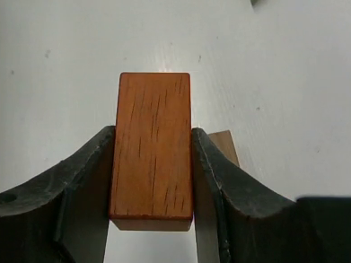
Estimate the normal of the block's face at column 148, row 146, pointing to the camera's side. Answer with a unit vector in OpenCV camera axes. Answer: x=0.03, y=-0.44, z=-0.90
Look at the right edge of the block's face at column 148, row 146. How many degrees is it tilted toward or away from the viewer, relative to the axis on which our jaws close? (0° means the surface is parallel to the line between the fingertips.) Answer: 1° away from the viewer
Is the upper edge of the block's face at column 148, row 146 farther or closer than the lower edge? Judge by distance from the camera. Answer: Farther
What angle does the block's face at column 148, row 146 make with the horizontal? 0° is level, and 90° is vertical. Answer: 8°
